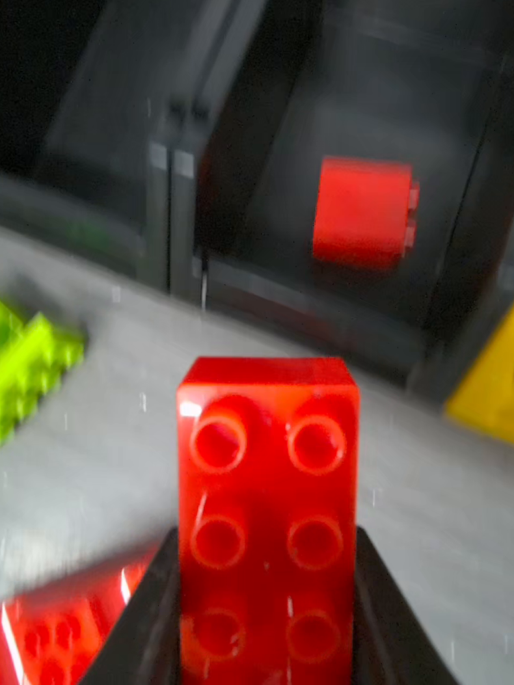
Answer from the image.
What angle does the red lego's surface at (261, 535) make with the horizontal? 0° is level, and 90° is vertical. 13°.
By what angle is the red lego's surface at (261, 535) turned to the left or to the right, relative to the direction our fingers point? To the left by 1°.
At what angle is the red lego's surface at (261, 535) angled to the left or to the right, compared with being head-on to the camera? To the left by 3°.
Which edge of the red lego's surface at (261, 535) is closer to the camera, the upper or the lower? The upper edge.
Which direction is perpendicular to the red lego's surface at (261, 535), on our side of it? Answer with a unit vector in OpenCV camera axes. [-0.06, 0.11, -0.99]
